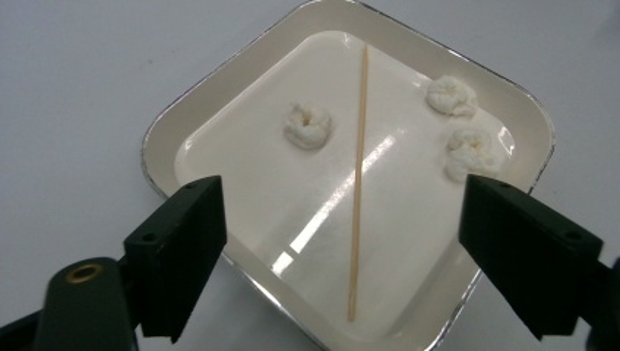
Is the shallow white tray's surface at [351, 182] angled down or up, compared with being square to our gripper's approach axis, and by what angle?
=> Up by 43°
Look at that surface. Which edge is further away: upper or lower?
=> Upper
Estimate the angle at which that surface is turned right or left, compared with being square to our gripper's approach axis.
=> Left by 1°
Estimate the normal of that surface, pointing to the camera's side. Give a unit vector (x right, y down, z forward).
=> [-0.01, -0.43, -0.90]
